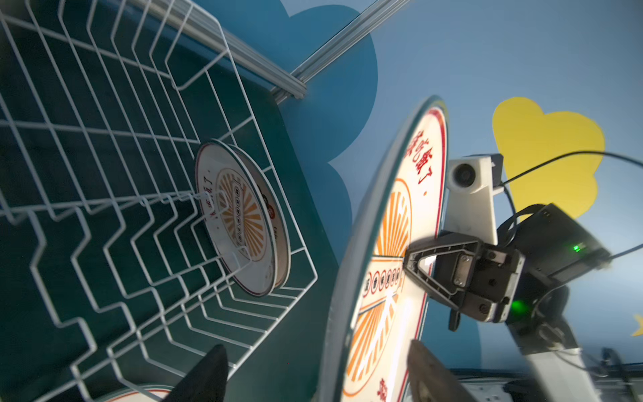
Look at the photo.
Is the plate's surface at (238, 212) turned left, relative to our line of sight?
yes
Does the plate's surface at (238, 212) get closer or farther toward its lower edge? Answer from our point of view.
farther
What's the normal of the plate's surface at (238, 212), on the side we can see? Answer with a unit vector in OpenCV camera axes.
(-0.63, 0.31, -0.72)
